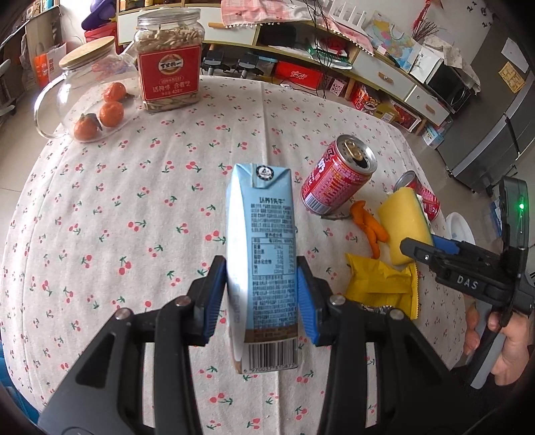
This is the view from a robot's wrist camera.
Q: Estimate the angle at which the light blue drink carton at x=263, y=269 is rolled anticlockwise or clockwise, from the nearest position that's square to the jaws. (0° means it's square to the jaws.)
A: 2° anticlockwise
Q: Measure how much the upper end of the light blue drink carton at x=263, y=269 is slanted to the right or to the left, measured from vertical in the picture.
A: 2° to the left
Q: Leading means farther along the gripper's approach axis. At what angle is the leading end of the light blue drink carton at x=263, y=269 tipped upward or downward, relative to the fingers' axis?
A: 57° upward
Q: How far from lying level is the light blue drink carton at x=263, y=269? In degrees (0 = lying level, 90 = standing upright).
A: 10°
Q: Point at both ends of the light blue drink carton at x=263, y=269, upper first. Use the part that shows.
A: x=260, y=162 and x=266, y=373
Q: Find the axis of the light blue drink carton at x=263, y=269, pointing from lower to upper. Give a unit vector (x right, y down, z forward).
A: (-0.04, -0.96, 0.27)
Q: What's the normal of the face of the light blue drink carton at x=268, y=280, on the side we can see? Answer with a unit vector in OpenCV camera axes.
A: (0.27, -0.27, -0.93)
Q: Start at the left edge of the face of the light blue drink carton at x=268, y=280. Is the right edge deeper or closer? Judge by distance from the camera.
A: deeper
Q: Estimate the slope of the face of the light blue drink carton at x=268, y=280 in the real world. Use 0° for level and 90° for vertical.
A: 10°
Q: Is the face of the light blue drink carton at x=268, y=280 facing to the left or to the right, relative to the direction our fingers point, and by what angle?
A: 15° to the right
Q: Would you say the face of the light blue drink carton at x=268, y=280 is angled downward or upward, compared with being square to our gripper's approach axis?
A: upward
